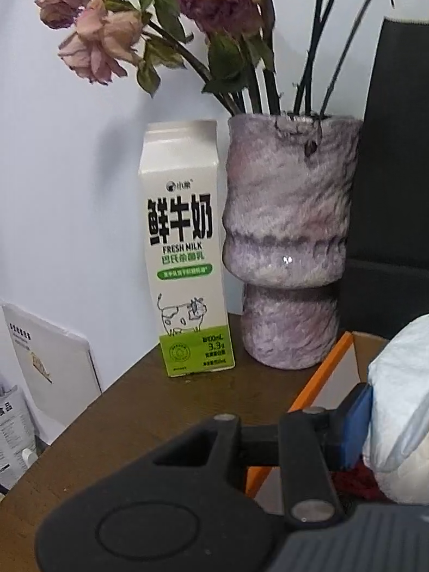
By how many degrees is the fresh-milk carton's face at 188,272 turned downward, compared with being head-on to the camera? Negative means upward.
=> 20
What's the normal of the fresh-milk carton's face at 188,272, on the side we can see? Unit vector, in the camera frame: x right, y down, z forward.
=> [0.06, 0.37, -0.93]
